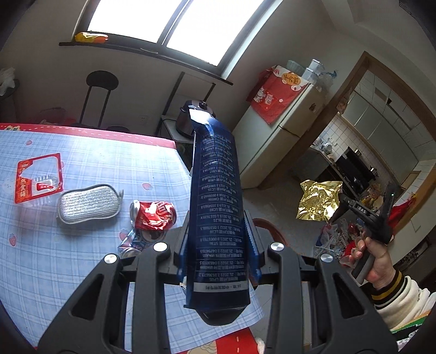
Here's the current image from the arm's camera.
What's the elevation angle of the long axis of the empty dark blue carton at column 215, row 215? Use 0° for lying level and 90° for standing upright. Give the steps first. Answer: Ends: lower column 218, row 322; upper column 213, row 106
Axis, upper to lower (right, down, forward): [0.03, 0.87, -0.50]
Up: [0.48, -0.67, -0.57]
Result: 16°.
